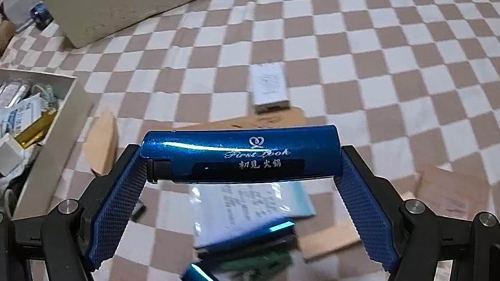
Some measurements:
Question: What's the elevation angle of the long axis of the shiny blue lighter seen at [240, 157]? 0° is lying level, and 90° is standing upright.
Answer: 10°

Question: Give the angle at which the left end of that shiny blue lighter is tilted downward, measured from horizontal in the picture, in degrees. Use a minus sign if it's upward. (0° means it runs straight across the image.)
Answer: 3

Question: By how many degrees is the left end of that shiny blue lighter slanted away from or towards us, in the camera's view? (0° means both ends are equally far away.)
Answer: 0°

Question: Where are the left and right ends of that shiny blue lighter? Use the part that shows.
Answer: [140, 158] and [341, 149]

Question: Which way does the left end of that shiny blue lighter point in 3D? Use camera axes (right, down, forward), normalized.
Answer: [-1.00, 0.05, -0.03]

